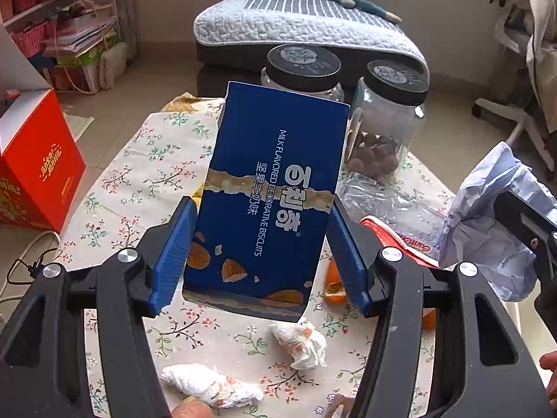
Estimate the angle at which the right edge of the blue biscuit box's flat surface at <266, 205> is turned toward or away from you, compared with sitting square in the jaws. toward me by 3 deg
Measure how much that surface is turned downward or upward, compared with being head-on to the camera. downward by 3 deg
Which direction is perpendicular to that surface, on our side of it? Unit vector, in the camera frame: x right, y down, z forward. x=0.03, y=0.07, z=-1.00
